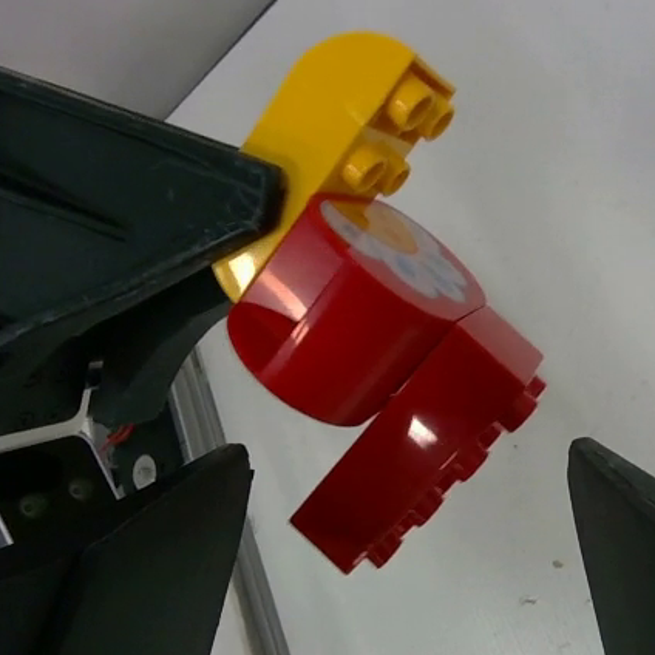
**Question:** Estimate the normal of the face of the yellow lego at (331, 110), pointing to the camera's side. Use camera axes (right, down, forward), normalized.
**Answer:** (-0.45, 0.06, -0.89)

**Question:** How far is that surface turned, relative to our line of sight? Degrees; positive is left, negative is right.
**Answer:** 27

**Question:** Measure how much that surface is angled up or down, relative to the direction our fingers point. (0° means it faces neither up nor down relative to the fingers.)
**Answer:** up by 42°

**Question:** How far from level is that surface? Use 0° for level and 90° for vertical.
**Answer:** 21°

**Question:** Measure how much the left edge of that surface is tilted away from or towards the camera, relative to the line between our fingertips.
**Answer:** away by 17°

